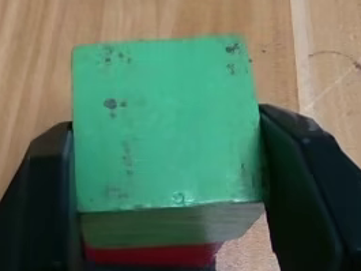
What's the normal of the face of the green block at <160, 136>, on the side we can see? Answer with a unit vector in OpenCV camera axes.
x=0.09, y=-0.39, z=-0.92
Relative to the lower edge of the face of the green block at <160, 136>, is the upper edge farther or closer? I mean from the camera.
farther
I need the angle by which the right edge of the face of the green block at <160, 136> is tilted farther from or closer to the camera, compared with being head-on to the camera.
farther by 3 degrees
